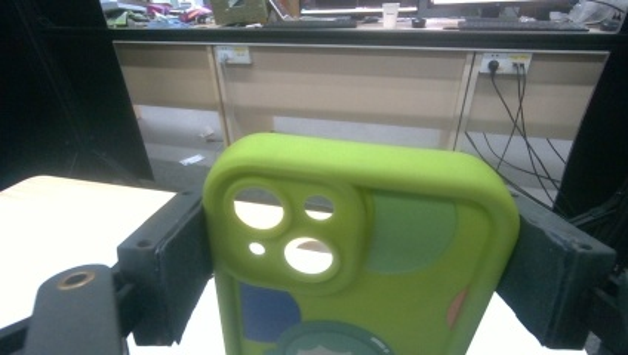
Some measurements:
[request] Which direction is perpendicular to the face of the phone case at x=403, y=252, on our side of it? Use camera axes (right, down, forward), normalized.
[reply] [-0.11, 0.36, -0.93]
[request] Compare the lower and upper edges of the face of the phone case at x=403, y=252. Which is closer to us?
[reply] the upper edge
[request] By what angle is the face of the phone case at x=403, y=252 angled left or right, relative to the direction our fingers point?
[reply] 7 degrees left
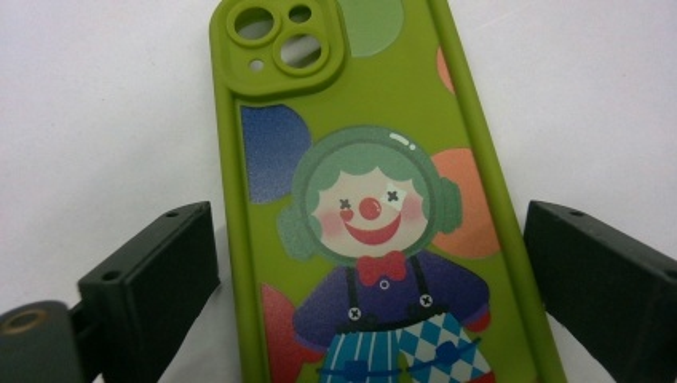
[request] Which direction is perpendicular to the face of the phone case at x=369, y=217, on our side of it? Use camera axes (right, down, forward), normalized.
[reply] [-0.03, -0.23, -0.97]
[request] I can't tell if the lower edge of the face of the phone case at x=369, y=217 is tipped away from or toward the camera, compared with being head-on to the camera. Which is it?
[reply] toward the camera
